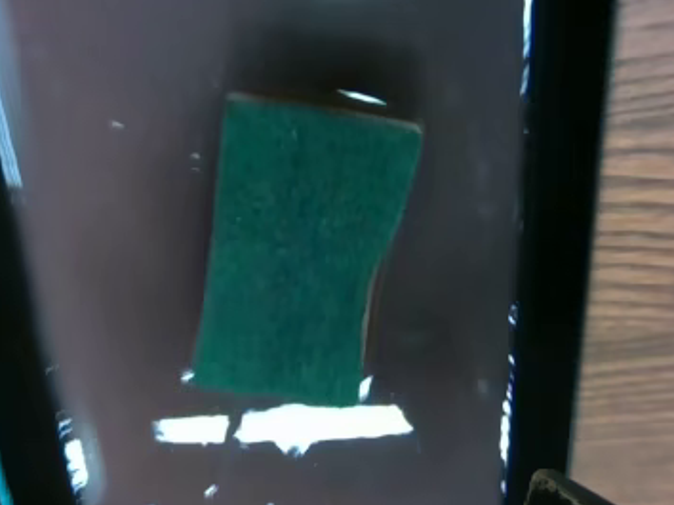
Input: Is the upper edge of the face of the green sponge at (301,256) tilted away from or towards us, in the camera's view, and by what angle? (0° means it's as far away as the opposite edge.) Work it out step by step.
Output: Normal (right, down, forward): x=0.04, y=0.31, z=-0.95
Result: 18° towards.
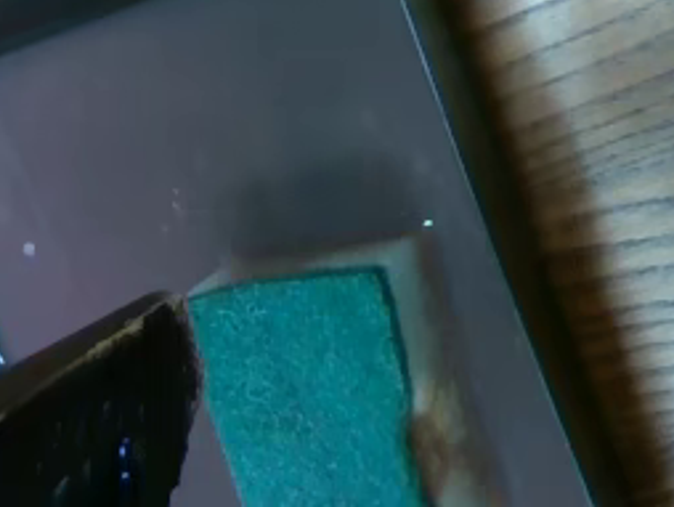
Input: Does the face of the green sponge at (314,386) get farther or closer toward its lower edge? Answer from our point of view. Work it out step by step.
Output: Normal (right, down, forward): x=-0.40, y=0.41, z=-0.82
Result: Farther.
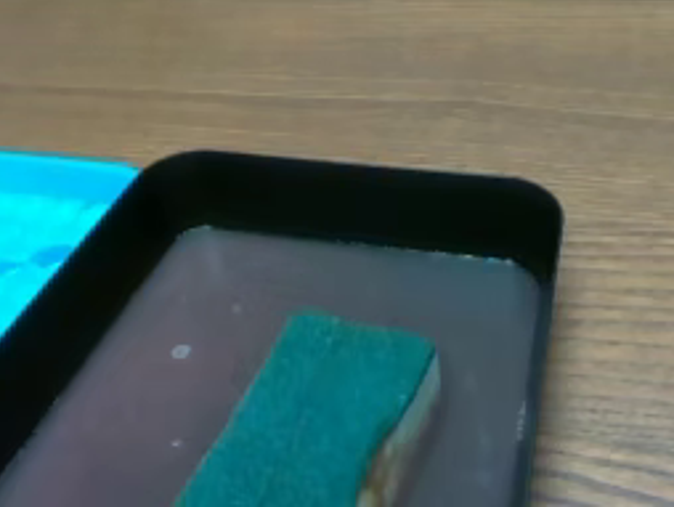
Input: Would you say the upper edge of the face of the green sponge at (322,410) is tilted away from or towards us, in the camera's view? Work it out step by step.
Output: Normal (right, down, forward): x=-0.07, y=-0.77, z=-0.64
Result: Away.
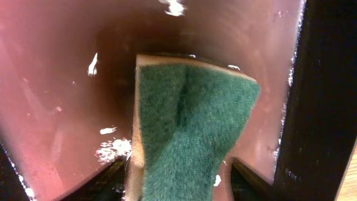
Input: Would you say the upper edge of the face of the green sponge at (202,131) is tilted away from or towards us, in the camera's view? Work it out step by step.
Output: Normal (right, down, forward): x=0.13, y=0.23, z=-0.96
Result: Towards.
